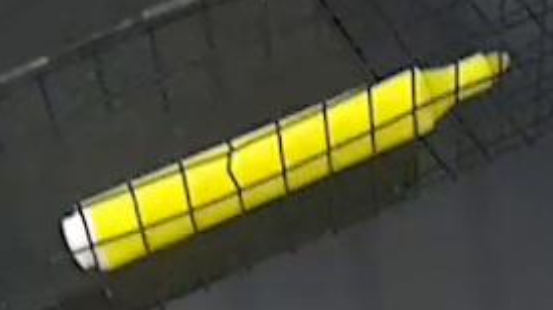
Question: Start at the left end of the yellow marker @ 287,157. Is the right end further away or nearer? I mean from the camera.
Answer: Further away.

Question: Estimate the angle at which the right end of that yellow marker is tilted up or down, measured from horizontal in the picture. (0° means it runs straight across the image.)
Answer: 23 degrees up.

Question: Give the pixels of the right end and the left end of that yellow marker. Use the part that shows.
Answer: 507,63 and 68,251

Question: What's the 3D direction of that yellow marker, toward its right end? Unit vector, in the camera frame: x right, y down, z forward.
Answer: (0.89, -0.35, 0.29)

